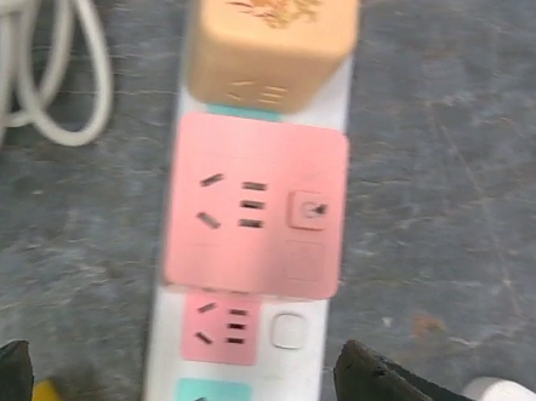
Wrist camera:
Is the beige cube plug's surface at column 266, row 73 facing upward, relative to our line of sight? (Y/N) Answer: N
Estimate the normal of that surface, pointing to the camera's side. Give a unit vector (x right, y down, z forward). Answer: [-0.07, 0.96, -0.26]
